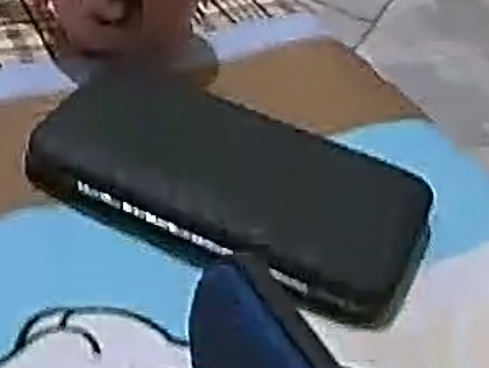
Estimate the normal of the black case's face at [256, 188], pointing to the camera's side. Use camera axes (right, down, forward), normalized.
[0.20, -0.76, -0.61]
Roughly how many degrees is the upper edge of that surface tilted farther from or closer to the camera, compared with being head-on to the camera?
farther by 51 deg
